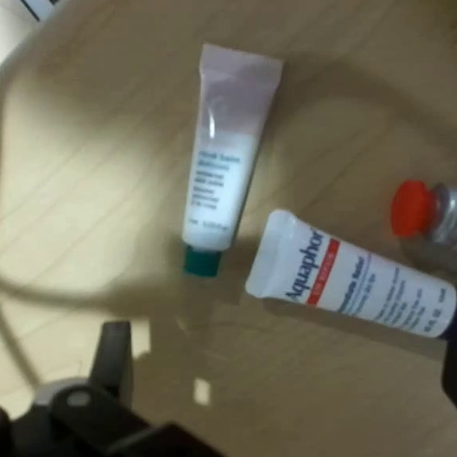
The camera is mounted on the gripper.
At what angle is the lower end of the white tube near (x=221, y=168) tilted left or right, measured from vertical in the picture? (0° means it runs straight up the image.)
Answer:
11 deg left.
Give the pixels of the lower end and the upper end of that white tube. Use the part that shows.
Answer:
(x=199, y=276) and (x=245, y=50)
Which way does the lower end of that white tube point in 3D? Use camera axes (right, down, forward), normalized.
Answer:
(-0.20, 0.96, 0.20)
